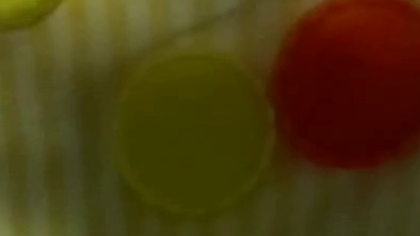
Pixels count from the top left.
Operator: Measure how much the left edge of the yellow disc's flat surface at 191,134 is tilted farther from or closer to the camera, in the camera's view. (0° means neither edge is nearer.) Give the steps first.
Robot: Normal (right, down, forward): (-0.02, 0.07, -1.00)
Result: farther by 2 degrees
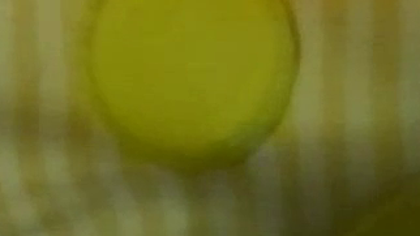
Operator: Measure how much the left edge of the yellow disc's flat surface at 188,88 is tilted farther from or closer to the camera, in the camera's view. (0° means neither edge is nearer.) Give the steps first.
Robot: Normal (right, down, forward): (-0.19, -0.23, -0.95)
Result: farther by 13 degrees
